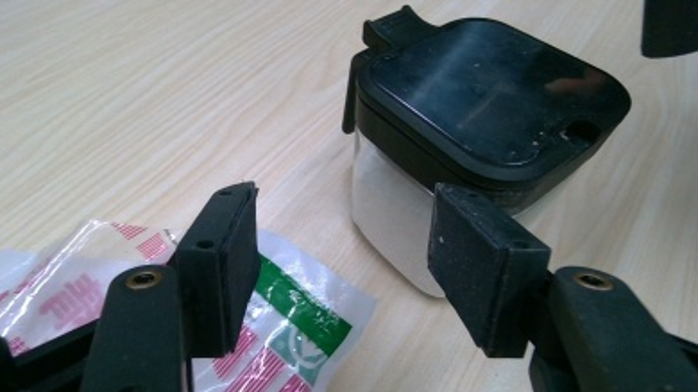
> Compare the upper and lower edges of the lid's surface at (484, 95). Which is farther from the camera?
upper
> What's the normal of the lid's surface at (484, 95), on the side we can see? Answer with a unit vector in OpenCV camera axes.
[0.04, -0.60, -0.80]
